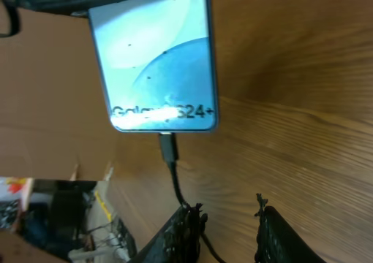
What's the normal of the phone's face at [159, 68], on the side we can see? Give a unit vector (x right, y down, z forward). [-0.32, 0.30, -0.90]
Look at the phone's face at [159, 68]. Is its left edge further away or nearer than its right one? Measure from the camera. Further away.
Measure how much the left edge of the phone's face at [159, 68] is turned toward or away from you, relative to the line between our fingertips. Away by 8 deg.
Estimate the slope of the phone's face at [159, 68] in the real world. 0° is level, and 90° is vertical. 44 deg.
